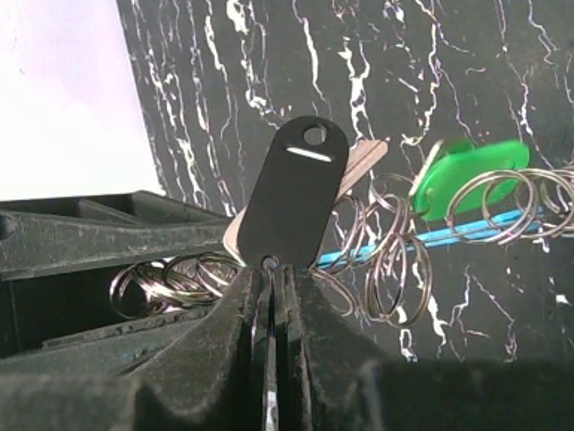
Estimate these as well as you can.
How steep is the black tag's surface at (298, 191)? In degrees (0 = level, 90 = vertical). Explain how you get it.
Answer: Normal (right, down, forward): x=0.02, y=-0.14, z=-0.99
Up: x=-0.80, y=0.21, z=-0.56
Result: 59 degrees
